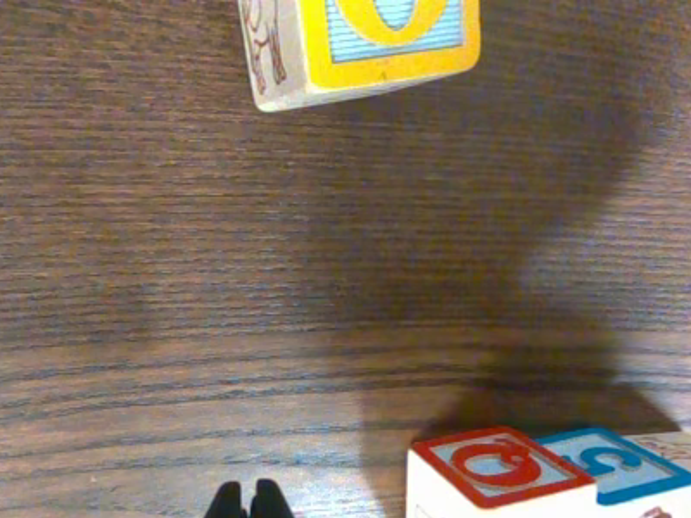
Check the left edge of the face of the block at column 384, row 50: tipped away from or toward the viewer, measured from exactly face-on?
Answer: Toward
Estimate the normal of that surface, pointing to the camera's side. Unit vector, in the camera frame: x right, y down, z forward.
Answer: x=0.38, y=0.05, z=-0.93
